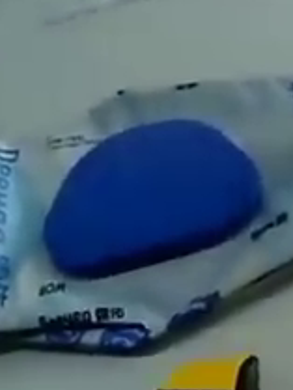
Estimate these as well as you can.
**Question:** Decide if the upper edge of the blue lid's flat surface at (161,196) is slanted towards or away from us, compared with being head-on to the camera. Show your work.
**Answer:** Normal (right, down, forward): x=-0.30, y=-0.57, z=-0.77
Result: away from us

